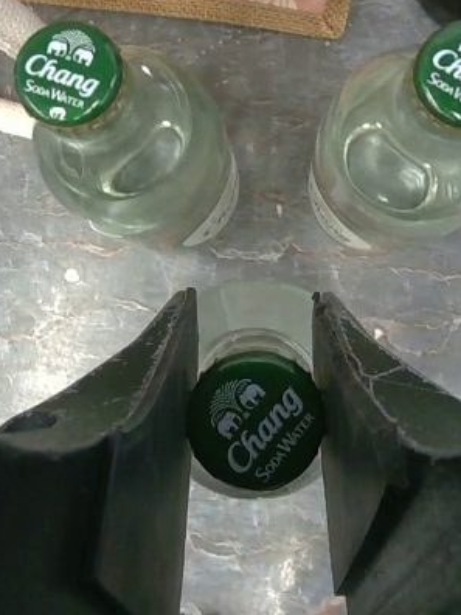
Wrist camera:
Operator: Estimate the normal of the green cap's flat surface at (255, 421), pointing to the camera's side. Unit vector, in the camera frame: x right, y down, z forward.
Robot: x=-0.04, y=-0.03, z=-1.00
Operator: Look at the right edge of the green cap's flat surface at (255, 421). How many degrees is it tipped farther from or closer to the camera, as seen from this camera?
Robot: 0°.
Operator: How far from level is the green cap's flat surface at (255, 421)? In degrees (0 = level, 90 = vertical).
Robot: 3°.
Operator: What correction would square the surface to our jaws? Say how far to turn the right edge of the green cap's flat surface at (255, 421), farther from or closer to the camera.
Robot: Turn it 1° closer to the camera.
